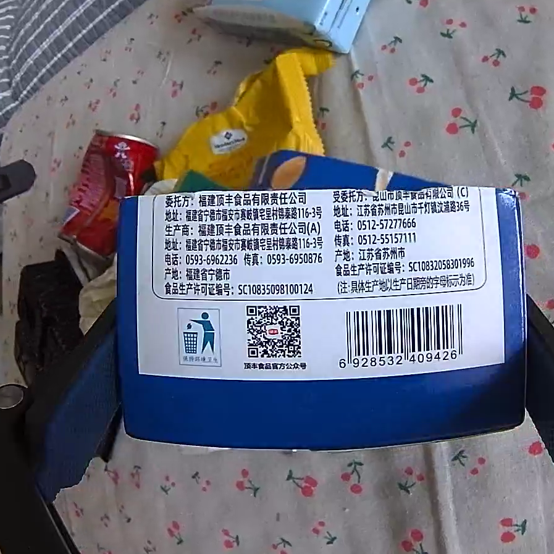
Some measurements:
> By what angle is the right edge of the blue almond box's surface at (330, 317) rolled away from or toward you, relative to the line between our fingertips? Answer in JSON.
{"direction": "toward", "degrees": 1}
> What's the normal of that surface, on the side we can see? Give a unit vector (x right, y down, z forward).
(-0.11, -0.02, -0.99)
